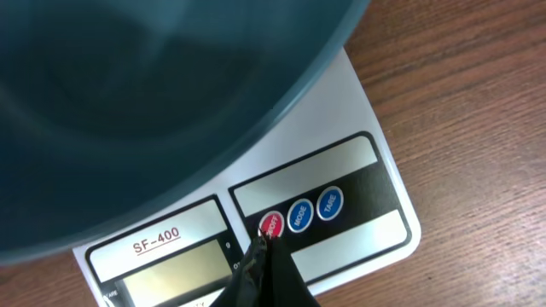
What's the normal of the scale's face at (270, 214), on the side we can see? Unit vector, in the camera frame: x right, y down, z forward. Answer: x=-0.02, y=0.03, z=-1.00
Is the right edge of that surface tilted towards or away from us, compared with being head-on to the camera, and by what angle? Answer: Towards by 2°
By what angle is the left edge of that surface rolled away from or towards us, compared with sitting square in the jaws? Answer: Away by 1°
